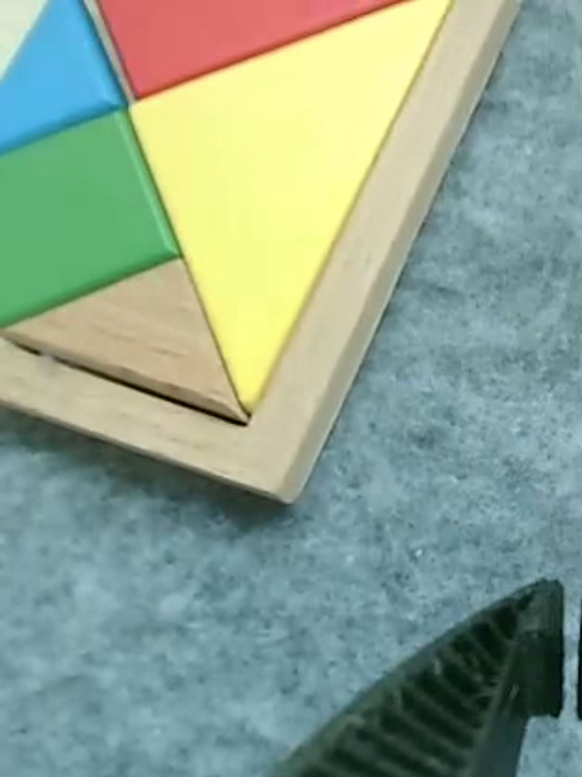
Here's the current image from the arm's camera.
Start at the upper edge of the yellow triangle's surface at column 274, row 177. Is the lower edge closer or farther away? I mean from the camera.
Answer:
closer
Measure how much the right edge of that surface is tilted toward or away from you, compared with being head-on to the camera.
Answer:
toward by 21 degrees
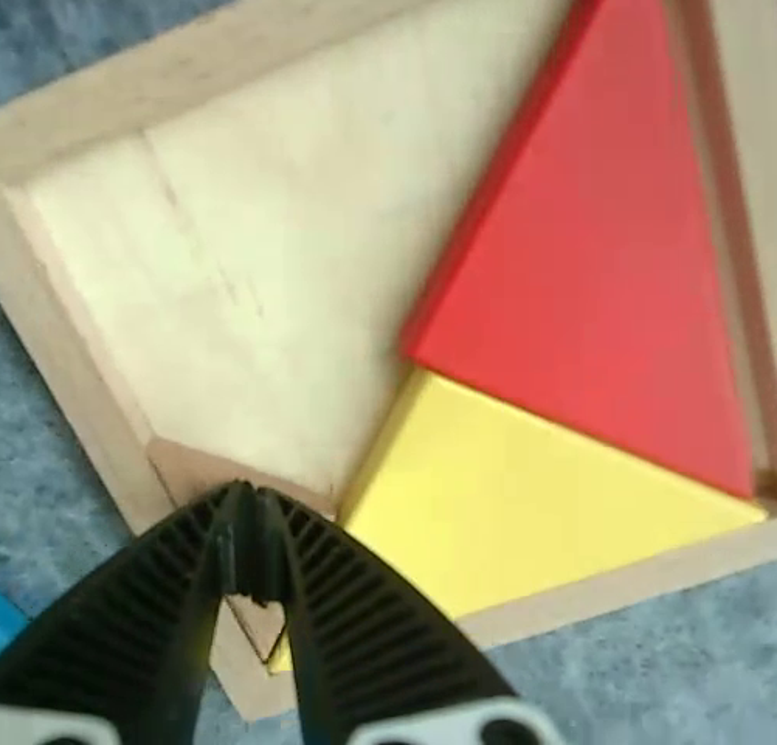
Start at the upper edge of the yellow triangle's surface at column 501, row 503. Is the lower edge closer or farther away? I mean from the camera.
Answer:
farther away
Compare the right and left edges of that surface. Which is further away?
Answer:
right
